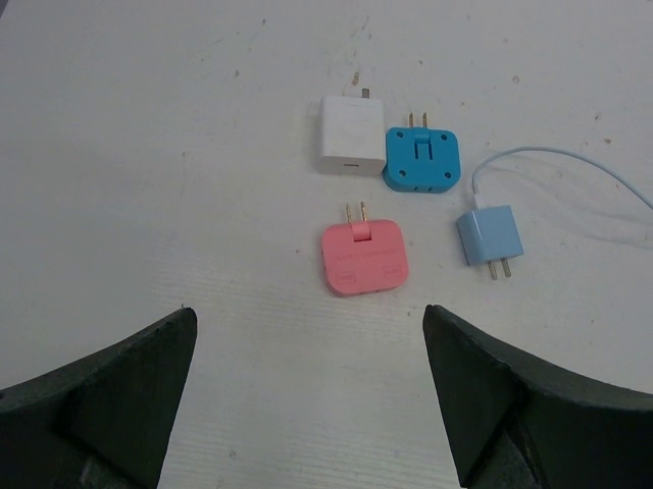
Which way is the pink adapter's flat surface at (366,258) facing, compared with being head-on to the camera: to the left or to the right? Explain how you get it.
Normal (right, down, forward): [0.11, -0.27, -0.96]
Result: right
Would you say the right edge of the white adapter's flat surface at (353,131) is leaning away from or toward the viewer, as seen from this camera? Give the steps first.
Normal (right, down, forward): [0.12, -0.26, -0.96]
Result: away
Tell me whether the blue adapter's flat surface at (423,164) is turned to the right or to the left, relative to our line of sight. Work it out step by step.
Normal (right, down, forward): [0.11, -0.26, -0.96]
Result: right
